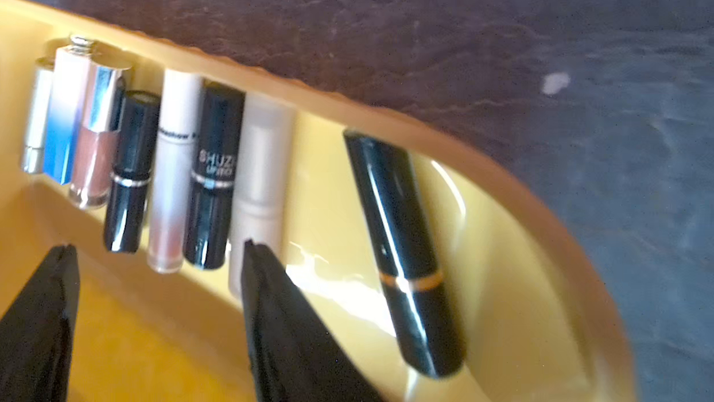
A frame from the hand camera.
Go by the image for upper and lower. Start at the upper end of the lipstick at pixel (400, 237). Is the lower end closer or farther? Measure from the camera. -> farther
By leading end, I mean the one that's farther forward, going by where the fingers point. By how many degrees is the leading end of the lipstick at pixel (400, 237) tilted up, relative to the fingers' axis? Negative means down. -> 60
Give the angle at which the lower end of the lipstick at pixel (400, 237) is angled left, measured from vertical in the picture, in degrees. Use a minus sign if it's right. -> -16
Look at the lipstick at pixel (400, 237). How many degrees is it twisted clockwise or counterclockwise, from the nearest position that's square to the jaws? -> 18 degrees counterclockwise
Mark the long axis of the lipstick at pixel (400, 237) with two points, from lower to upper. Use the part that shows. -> (439, 378) and (369, 126)
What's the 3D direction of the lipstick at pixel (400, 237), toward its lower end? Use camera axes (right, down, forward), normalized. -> [0.19, 0.91, 0.37]
